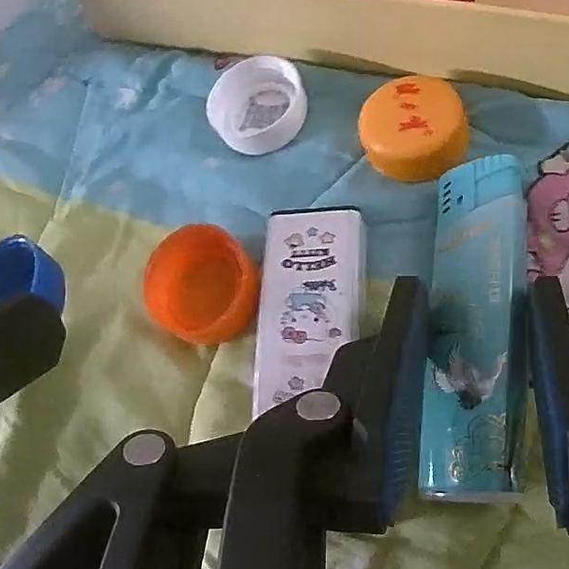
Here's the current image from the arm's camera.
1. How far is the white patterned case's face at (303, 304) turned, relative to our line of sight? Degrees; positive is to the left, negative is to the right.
20
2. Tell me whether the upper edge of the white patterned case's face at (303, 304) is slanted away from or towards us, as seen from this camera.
Away from us
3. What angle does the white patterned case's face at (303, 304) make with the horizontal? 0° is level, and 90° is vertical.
2°
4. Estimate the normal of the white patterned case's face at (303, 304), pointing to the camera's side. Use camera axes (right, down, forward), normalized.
x=-0.34, y=-0.40, z=-0.85
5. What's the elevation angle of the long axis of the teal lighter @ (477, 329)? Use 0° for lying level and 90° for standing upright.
2°
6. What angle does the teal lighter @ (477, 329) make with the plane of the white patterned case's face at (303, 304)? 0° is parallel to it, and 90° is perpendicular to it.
2°
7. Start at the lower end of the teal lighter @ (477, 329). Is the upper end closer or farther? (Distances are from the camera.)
Farther
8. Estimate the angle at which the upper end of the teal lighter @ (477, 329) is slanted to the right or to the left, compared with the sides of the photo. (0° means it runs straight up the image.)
3° to the right
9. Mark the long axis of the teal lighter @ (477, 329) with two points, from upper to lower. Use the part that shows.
(485, 153) and (468, 503)
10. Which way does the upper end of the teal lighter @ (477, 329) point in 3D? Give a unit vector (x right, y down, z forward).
x=0.19, y=-0.93, z=0.31
